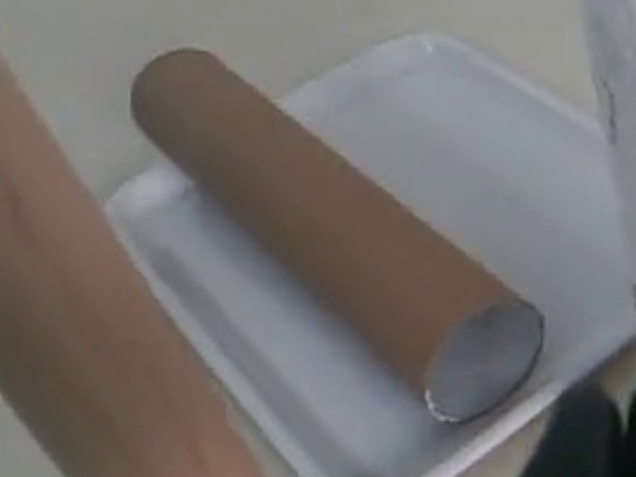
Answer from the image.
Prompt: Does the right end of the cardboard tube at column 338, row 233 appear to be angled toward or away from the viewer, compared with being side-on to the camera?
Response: Toward the viewer

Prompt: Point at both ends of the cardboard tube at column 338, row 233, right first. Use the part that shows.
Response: column 514, row 390 and column 148, row 65

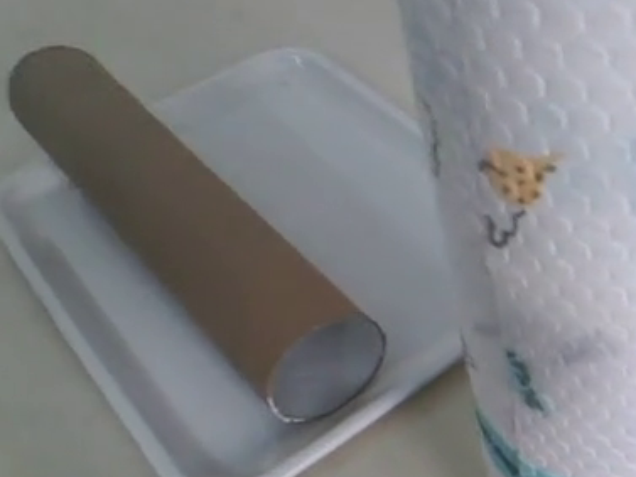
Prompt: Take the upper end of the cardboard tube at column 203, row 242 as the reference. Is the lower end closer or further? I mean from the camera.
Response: Closer

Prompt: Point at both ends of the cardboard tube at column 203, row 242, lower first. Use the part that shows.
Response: column 346, row 403 and column 34, row 51

